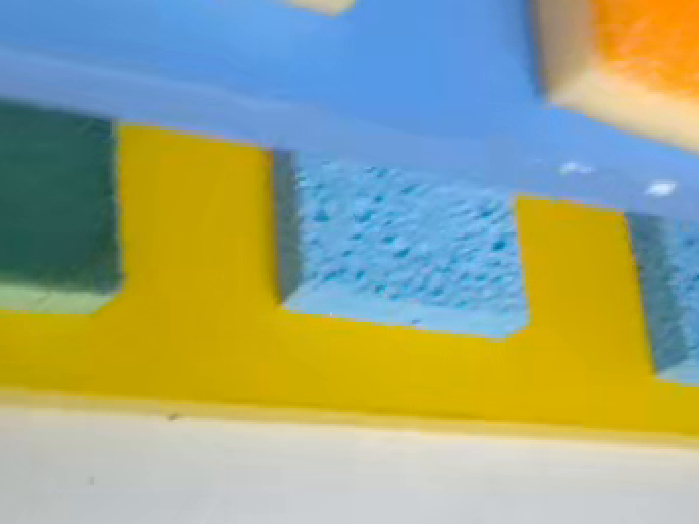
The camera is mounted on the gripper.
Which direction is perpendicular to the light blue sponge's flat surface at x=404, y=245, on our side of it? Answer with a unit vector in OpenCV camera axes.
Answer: x=0.54, y=-0.37, z=-0.76
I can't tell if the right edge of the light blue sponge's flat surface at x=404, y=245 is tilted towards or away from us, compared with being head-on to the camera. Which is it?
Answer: away
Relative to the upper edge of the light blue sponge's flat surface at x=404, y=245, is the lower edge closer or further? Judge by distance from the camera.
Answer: closer
